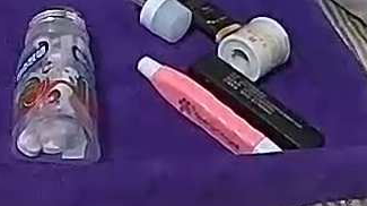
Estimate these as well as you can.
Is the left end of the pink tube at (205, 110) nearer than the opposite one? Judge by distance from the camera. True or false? False
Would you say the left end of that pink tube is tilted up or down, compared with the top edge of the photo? Up
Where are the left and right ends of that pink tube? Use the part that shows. (138, 61) and (272, 160)
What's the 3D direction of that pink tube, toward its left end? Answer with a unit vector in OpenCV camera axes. (-0.77, -0.55, 0.32)
